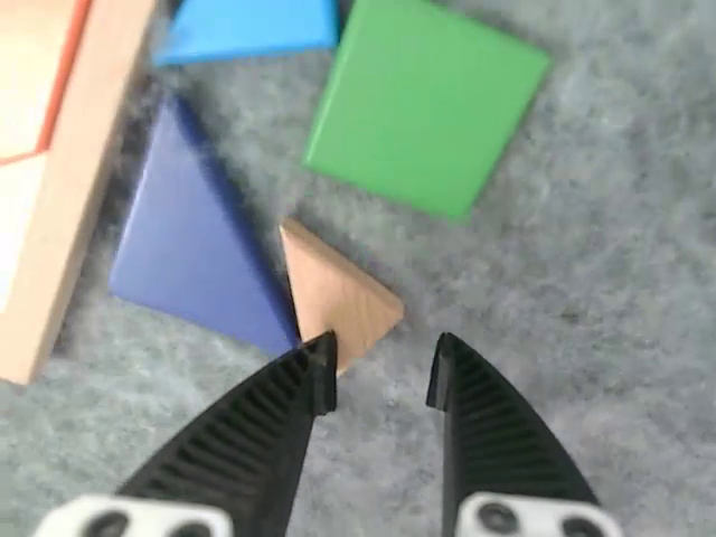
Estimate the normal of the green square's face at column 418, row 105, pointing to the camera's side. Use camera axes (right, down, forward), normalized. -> (-0.04, 0.49, -0.87)
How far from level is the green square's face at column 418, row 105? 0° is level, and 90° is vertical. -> 3°.
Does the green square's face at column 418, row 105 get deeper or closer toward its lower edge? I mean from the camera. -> Deeper.
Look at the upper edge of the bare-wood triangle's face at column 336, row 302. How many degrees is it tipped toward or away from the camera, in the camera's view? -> 30° toward the camera.
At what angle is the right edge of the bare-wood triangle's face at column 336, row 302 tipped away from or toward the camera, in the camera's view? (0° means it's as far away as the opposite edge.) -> 6° toward the camera.
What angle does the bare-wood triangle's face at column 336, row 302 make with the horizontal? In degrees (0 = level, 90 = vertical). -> 1°.
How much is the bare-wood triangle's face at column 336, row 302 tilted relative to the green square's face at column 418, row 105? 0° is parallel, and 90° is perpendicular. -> 3°.
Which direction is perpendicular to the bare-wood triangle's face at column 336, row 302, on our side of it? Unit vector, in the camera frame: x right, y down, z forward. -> (-0.06, 0.44, -0.89)
